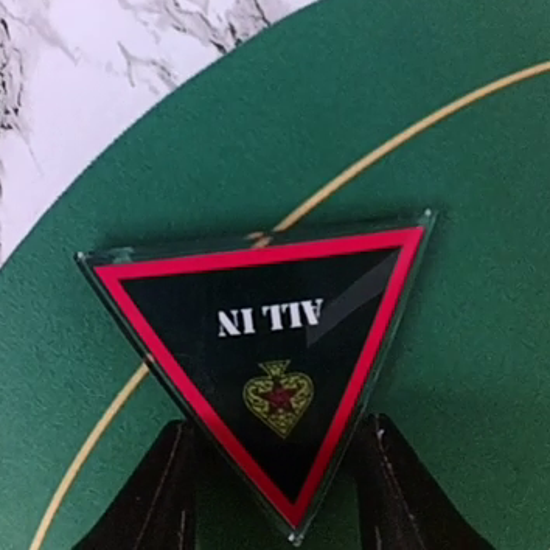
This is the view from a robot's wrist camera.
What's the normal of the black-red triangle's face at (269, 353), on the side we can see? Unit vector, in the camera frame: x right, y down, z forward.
(0.03, -0.02, -1.00)
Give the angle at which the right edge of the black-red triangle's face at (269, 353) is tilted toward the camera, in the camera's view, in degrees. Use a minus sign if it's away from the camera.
-1
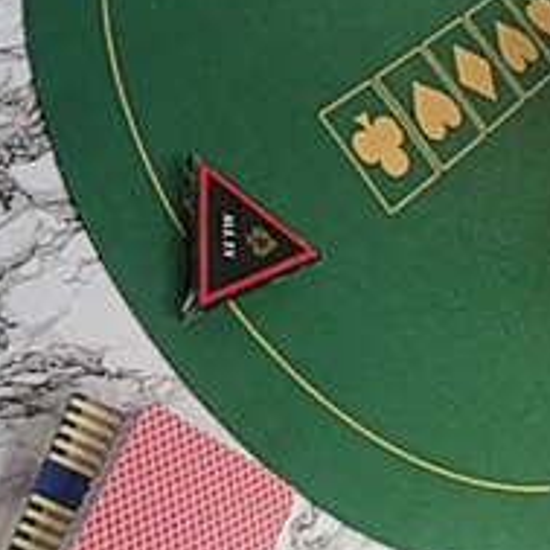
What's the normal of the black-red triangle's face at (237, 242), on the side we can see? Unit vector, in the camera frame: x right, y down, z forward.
(0.51, -0.32, -0.80)
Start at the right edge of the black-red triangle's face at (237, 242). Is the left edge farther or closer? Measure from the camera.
Closer.
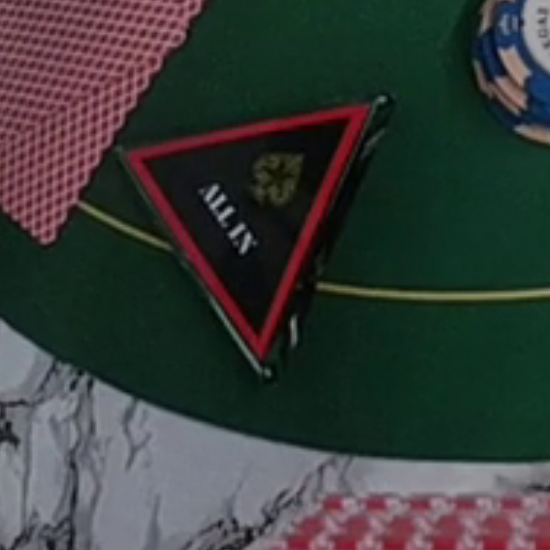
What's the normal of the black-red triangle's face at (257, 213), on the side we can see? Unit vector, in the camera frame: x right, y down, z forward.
(-0.36, -0.04, -0.93)
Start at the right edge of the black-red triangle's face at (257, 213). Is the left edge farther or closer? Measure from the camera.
Farther.
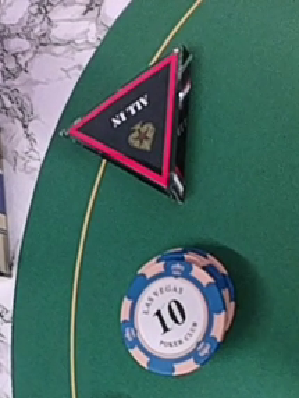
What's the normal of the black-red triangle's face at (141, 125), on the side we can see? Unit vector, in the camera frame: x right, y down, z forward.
(-0.47, -0.27, -0.84)
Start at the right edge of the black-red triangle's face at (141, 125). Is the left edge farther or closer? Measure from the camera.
Farther.
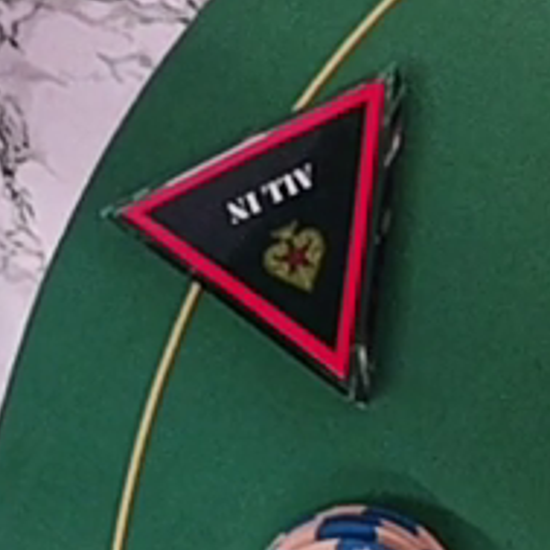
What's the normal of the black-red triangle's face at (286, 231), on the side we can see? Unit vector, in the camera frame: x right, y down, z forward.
(-0.31, -0.29, -0.91)
